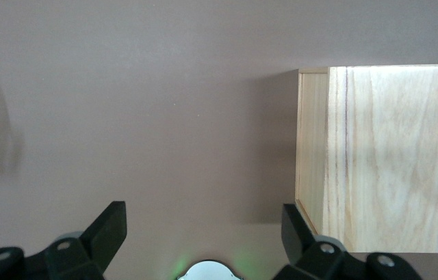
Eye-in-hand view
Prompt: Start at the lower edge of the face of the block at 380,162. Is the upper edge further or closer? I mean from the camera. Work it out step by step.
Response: Normal (right, down, forward): [-0.02, 0.24, -0.97]
Result: Closer

